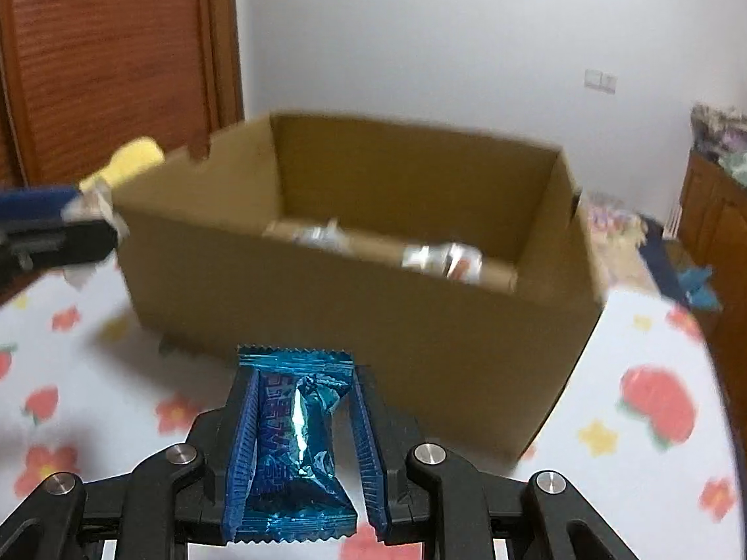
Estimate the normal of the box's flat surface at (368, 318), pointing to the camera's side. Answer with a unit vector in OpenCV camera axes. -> [-0.34, 0.57, -0.75]
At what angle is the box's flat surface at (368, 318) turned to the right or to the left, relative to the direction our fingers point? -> Left by 30°
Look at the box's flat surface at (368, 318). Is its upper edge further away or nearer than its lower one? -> Nearer
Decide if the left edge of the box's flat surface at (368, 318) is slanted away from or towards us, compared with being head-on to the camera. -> Away
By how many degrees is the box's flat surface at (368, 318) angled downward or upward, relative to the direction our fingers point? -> Down by 24°
